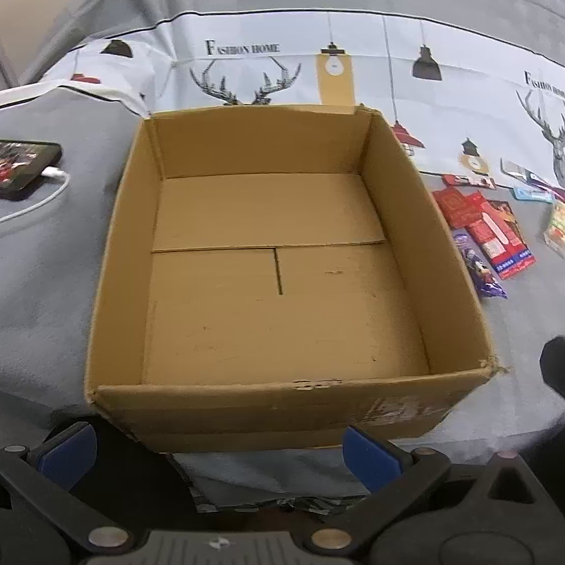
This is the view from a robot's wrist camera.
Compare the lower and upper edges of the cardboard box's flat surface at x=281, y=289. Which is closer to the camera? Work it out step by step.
Normal (right, down, forward): x=0.06, y=-0.61, z=-0.79
Result: Lower

